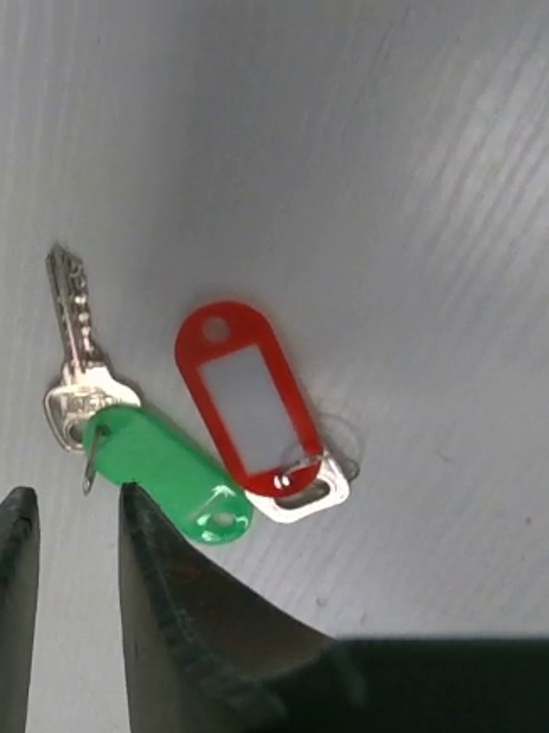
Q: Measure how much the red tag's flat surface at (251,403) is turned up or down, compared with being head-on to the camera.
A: Down by 24 degrees.
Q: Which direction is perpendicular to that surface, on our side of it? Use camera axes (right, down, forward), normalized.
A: [-0.05, 0.36, -0.93]
